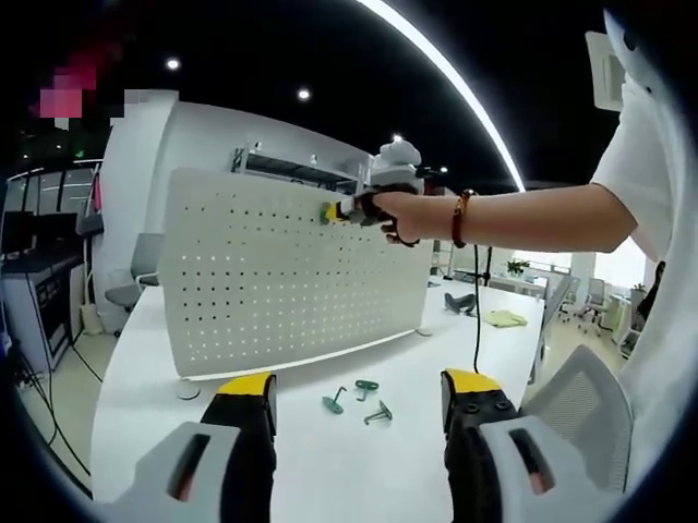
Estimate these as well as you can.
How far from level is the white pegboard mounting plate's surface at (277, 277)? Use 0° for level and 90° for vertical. 90°
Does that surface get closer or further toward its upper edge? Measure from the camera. closer
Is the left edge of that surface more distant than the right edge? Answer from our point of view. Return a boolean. false
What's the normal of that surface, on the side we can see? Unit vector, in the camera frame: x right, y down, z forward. x=0.62, y=0.15, z=-0.77
